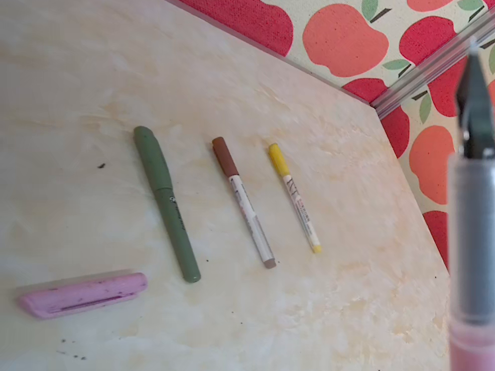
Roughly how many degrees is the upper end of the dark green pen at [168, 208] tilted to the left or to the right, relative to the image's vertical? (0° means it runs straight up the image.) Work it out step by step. Ends: upper [141, 126]; lower [193, 282]
Result: Left by 18°
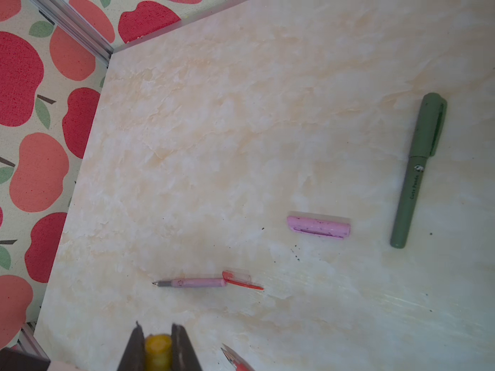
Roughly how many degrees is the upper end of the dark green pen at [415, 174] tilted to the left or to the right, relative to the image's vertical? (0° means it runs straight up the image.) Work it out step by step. Ends: upper [437, 92]; lower [394, 248]
Result: Right by 15°
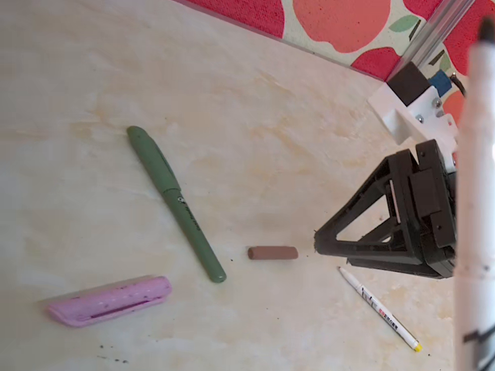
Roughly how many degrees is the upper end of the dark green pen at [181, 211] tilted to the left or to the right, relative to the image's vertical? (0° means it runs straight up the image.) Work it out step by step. Ends: upper [134, 126]; lower [220, 282]
Result: Left by 29°
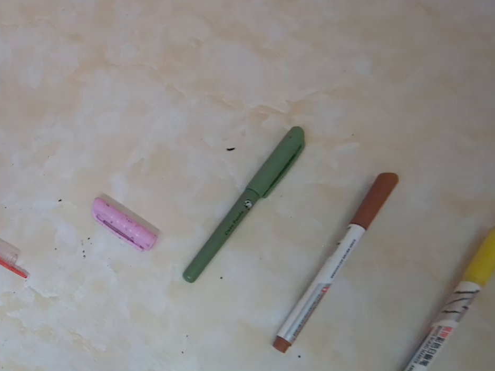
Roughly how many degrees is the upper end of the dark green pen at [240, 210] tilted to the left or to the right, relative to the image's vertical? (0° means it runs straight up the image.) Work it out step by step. Ends: upper [304, 130]; lower [184, 279]
Result: Right by 39°
